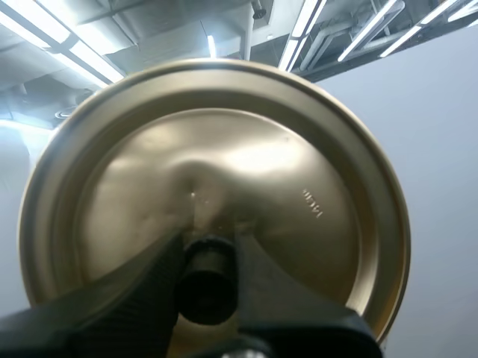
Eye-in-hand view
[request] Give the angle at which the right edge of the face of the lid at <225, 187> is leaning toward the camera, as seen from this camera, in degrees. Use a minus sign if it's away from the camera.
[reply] 5
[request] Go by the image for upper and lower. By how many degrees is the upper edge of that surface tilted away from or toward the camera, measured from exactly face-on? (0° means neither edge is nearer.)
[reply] Toward by 5 deg
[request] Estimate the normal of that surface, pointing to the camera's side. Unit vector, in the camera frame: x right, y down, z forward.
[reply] (-0.03, 0.06, -1.00)
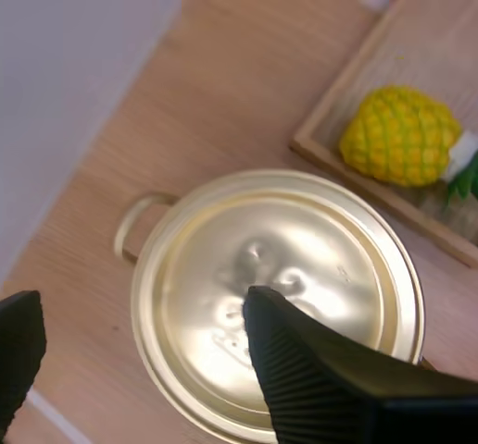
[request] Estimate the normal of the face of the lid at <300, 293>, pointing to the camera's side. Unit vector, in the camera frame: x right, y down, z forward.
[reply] (-0.08, -0.02, -1.00)
